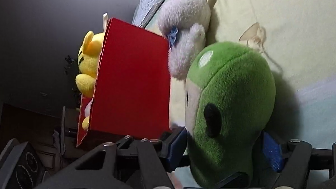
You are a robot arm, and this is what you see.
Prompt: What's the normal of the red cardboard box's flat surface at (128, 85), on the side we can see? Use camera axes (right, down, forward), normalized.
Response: x=0.50, y=-0.31, z=-0.81

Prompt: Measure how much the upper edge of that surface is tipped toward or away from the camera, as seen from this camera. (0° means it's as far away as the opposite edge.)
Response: Away by 21 deg

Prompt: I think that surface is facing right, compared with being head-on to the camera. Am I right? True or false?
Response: True

